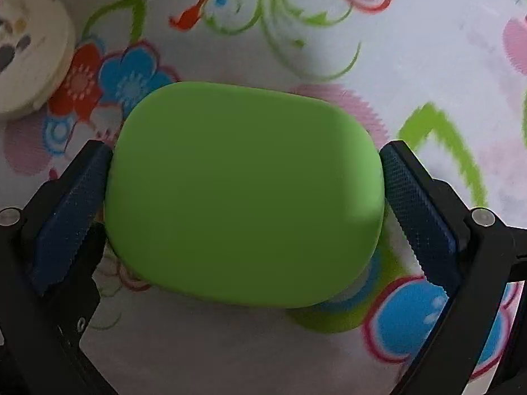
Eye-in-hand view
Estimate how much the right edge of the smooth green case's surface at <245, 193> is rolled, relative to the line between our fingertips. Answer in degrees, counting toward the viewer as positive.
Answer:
-1
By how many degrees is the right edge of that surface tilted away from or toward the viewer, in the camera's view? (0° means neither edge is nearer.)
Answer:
Away from the viewer by 1 degree.
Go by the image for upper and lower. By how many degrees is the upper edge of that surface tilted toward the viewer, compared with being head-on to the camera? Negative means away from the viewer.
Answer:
-6
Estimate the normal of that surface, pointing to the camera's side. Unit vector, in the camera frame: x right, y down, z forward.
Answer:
(0.06, -0.09, -0.99)
